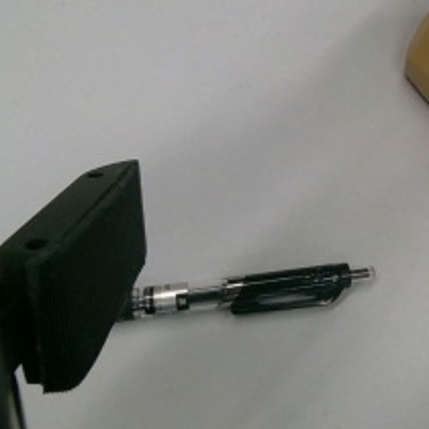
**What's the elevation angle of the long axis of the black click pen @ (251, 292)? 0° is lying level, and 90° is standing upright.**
2 degrees

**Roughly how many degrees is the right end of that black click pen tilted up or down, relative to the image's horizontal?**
up by 6 degrees

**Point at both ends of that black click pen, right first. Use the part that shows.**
(375, 279) and (121, 305)

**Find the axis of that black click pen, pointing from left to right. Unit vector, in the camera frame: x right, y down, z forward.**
(1.00, -0.06, 0.04)

